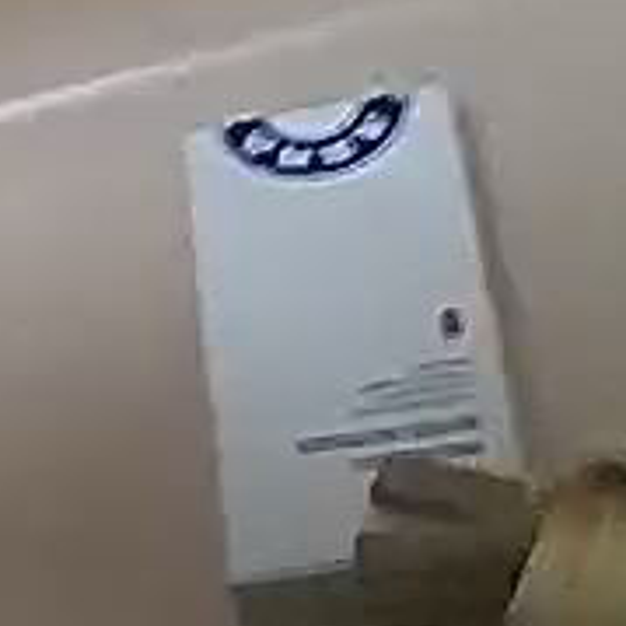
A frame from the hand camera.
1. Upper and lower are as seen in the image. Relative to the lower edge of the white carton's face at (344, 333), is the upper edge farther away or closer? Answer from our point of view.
farther away
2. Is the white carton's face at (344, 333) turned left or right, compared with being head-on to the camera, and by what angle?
left by 8°
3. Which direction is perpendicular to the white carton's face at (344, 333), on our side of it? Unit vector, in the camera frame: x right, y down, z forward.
(-0.12, -0.53, -0.84)
